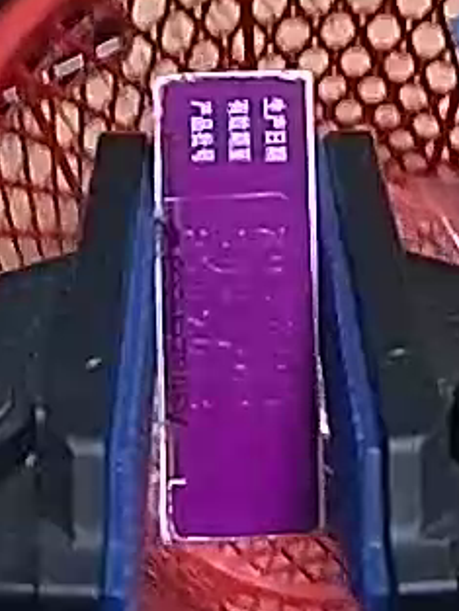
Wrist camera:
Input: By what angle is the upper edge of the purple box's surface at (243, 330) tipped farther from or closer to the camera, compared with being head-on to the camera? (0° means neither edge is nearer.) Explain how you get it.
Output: Normal (right, down, forward): [-0.10, 0.05, -0.99]
Result: 4 deg closer to the camera.
